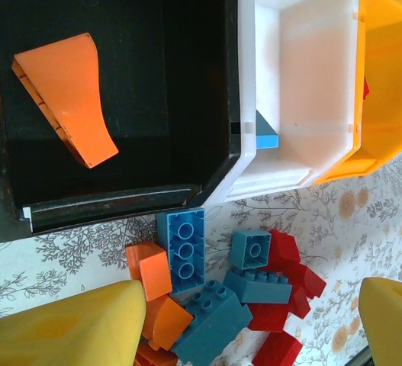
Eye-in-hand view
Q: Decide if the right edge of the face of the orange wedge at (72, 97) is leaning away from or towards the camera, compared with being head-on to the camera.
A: away from the camera
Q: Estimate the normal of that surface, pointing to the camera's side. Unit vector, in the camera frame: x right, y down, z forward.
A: [0.53, 0.13, -0.84]
